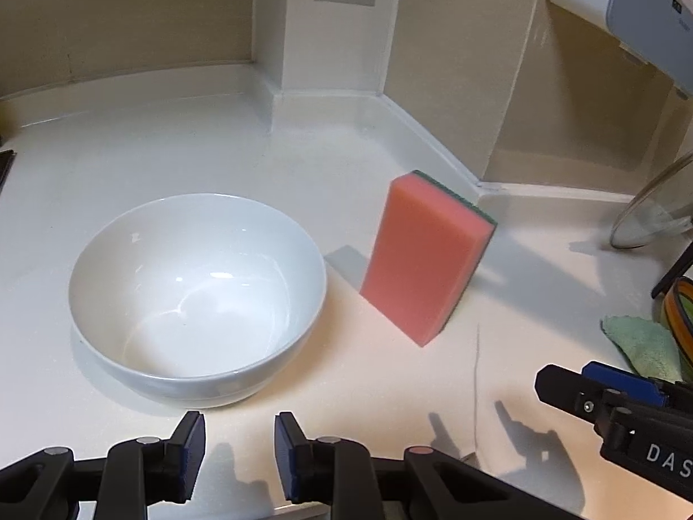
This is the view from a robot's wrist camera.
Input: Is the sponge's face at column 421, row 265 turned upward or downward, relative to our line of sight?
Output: down
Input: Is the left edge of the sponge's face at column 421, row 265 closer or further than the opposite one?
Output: further
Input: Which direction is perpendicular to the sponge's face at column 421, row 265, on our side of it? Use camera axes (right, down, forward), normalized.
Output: x=-0.64, y=0.39, z=-0.66
